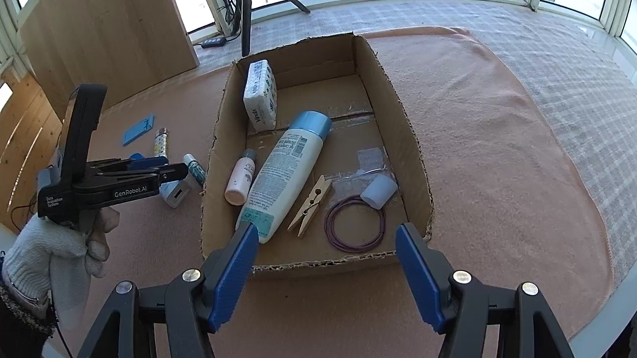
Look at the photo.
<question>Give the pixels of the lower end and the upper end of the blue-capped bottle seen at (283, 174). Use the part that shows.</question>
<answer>(249, 237) and (319, 111)</answer>
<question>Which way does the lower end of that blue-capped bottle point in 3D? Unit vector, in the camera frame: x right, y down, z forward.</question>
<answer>[-0.40, 0.83, -0.40]</answer>
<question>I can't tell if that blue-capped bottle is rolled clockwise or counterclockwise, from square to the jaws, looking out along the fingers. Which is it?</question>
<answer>clockwise</answer>
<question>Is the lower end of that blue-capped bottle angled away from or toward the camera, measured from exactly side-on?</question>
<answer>toward</answer>
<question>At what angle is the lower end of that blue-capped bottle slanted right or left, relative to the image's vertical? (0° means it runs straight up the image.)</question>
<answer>29 deg left</answer>
